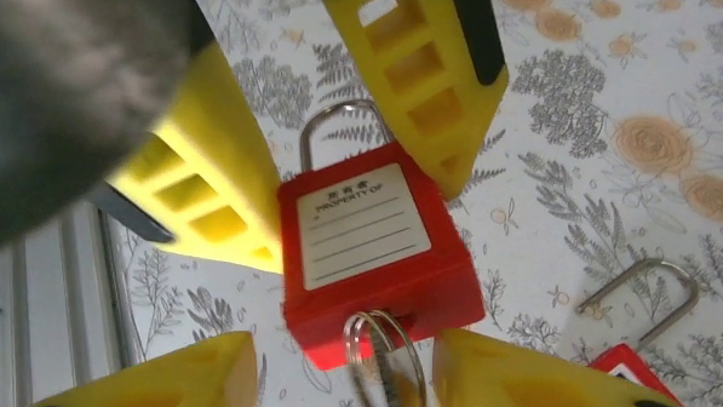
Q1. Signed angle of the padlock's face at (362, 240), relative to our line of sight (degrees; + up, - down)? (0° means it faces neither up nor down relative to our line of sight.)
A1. 41

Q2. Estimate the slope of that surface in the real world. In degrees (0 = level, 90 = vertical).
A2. 23°.

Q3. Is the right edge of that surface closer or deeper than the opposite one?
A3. Closer.

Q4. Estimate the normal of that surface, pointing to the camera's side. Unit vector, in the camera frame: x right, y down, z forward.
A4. [-0.31, -0.68, -0.67]

